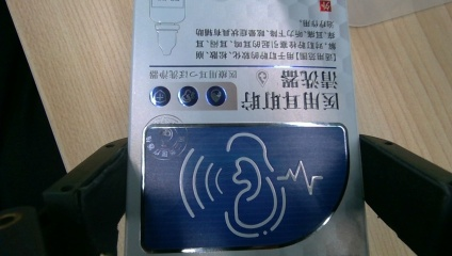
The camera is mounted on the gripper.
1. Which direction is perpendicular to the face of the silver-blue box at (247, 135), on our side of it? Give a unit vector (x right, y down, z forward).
(0.08, -0.13, -0.99)
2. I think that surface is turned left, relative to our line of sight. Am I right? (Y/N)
N
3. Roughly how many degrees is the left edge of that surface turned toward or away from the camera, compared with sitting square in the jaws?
4 degrees toward
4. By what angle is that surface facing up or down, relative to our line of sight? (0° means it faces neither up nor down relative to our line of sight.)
6 degrees up
